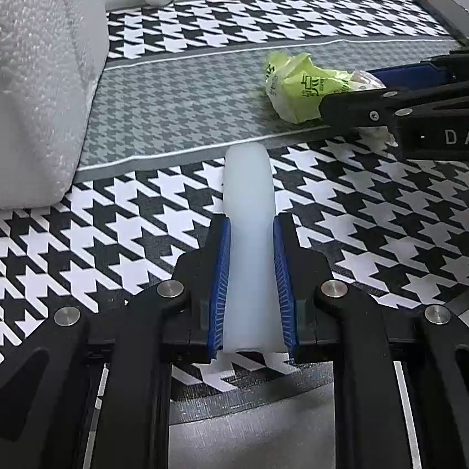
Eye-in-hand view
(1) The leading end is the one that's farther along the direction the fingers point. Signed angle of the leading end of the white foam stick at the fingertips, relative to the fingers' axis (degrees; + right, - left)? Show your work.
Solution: Ends: upper column 247, row 143; lower column 254, row 353
Axis, lower to upper (right, down, forward): (0.01, -0.83, 0.56)
Fingers: (0.03, -0.53, 0.85)
Result: -1
